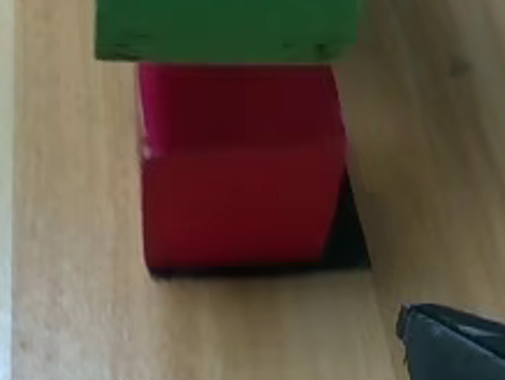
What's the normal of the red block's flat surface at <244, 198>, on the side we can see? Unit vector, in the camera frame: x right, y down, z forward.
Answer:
x=0.13, y=0.75, z=-0.65
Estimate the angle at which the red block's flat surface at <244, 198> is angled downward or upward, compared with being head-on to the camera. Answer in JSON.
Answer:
{"direction": "down", "degrees": 49}
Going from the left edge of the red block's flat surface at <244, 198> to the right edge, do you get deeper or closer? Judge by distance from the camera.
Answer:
Deeper
